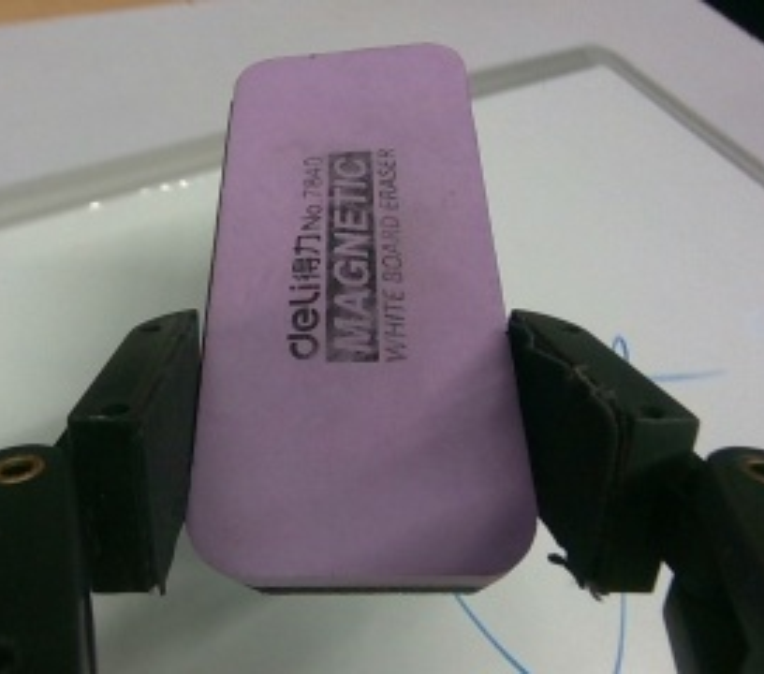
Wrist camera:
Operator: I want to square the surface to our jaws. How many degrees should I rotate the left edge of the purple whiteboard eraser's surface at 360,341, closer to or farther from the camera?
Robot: 0 degrees.
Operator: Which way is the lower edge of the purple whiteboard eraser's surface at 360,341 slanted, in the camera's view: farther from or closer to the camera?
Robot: Closer.
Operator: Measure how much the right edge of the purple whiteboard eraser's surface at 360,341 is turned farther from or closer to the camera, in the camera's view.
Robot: 6 degrees farther.
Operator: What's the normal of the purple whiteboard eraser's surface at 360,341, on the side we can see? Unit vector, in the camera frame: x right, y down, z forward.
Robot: (0.12, -0.43, -0.90)
